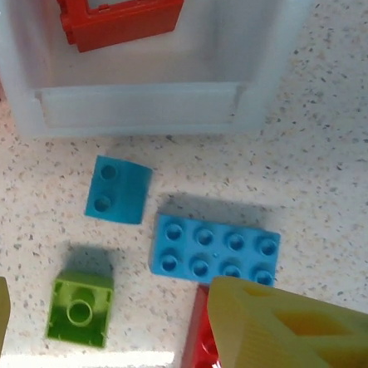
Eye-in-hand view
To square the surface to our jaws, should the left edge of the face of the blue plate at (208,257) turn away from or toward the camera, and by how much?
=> Turn it 3° toward the camera
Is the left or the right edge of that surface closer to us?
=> The left edge
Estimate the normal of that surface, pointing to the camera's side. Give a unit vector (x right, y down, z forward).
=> [0.17, -0.02, -0.98]
